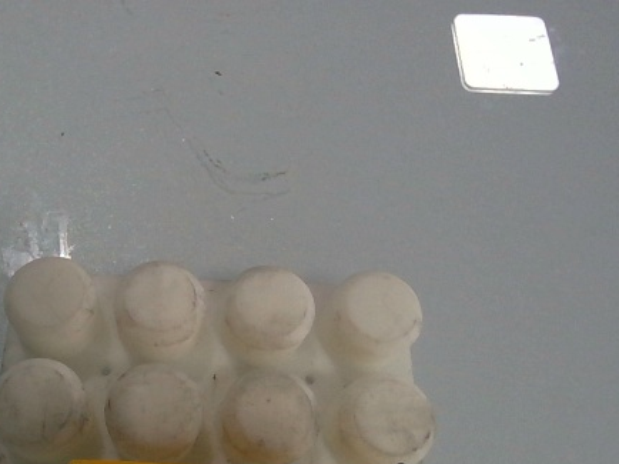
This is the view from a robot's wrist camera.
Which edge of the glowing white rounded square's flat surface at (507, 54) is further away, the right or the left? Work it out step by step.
Normal (right, down, forward): [0.24, -0.54, -0.80]
Result: The right edge.
